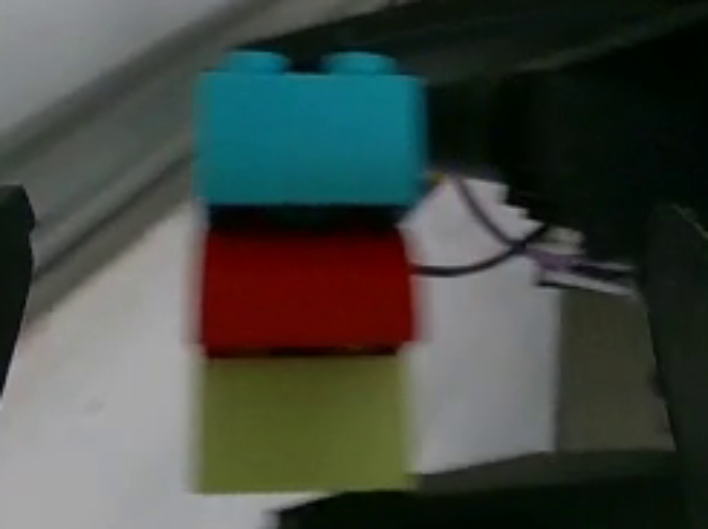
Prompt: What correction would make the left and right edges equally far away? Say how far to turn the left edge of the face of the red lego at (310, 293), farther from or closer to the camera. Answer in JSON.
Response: {"turn": "none", "degrees": 0}

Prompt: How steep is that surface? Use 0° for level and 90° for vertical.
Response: 67°.

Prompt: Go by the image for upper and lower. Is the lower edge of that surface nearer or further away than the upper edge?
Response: Nearer.

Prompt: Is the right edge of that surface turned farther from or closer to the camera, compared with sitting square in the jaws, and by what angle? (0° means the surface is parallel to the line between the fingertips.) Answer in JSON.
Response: {"direction": "farther", "degrees": 3}

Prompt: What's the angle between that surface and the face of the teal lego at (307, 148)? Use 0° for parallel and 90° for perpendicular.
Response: 13°.

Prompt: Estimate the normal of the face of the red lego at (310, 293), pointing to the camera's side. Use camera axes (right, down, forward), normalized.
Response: (0.04, -0.22, -0.97)

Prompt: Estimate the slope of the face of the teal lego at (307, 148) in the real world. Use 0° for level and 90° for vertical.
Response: 67°.

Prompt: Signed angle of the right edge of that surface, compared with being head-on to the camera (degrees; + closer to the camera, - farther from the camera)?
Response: 3

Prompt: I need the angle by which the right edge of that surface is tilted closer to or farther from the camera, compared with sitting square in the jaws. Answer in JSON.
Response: {"direction": "farther", "degrees": 1}

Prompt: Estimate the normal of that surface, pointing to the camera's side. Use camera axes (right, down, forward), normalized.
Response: (-0.01, 0.00, -1.00)

